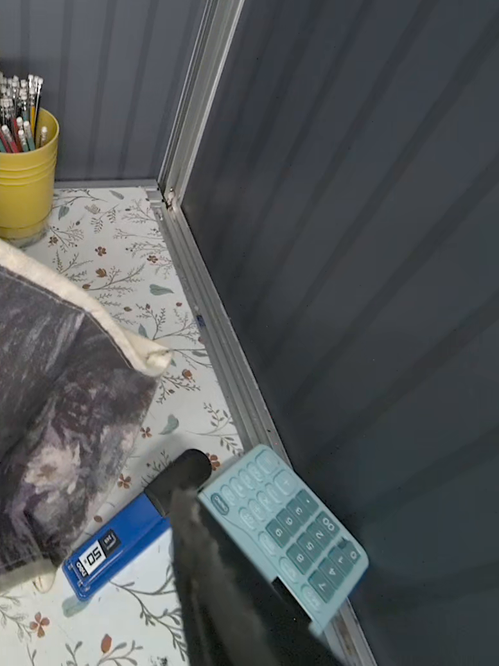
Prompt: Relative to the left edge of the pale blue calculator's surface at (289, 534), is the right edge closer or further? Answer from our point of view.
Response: Further.

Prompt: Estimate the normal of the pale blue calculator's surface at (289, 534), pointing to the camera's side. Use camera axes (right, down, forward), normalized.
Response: [0.44, -0.66, -0.61]

